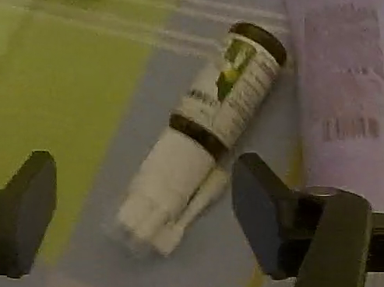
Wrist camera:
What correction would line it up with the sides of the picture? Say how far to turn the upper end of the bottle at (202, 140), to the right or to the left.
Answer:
turn it 31 degrees left
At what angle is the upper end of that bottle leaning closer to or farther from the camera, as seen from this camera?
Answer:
3 degrees farther
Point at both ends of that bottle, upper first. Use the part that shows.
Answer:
(266, 30) and (135, 248)
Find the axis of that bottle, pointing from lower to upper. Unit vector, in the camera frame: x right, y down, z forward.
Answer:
(0.51, -0.86, 0.04)
